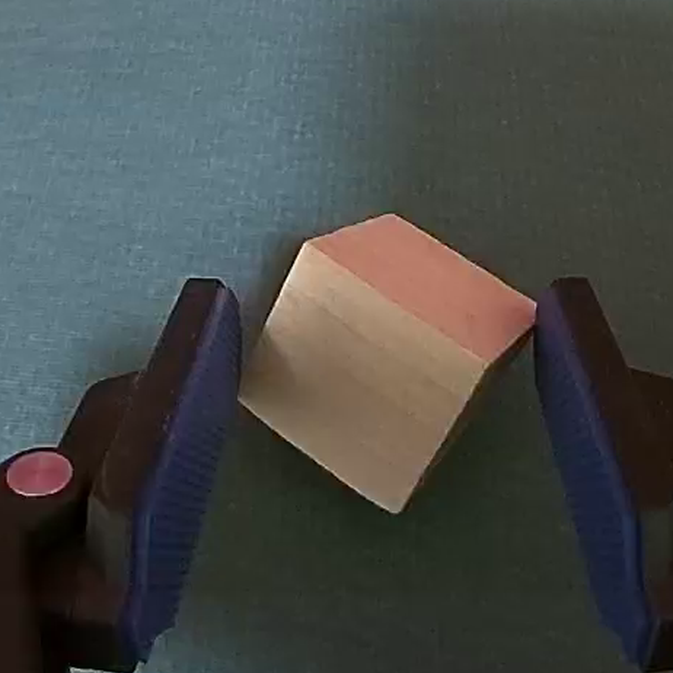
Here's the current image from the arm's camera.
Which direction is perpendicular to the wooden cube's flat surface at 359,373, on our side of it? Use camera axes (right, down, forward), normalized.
(-0.46, 0.25, -0.85)
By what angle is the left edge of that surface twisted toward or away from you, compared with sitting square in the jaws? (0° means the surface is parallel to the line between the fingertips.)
24 degrees away
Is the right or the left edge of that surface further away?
left
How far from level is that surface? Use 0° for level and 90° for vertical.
49 degrees
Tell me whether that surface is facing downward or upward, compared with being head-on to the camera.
down
